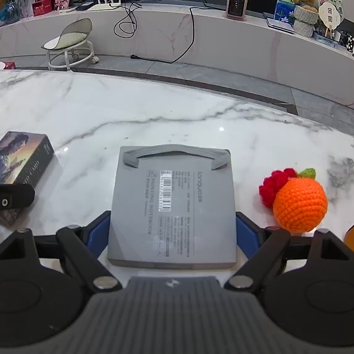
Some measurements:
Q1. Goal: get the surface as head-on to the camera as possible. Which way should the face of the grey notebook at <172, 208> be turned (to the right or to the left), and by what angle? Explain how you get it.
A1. Normal (right, down, forward): x=0.03, y=-0.39, z=-0.92
Result: turn it 1° left

